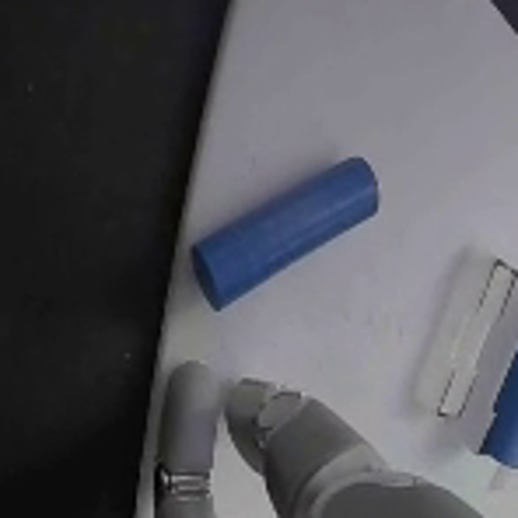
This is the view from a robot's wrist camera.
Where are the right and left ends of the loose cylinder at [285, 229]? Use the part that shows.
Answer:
[376, 180] and [197, 283]
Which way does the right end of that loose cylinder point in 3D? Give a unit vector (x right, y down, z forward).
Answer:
x=0.82, y=-0.41, z=0.39
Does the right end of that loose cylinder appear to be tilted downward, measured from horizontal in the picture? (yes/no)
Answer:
no
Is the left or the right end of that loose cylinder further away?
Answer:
right
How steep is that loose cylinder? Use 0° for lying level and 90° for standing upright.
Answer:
2 degrees
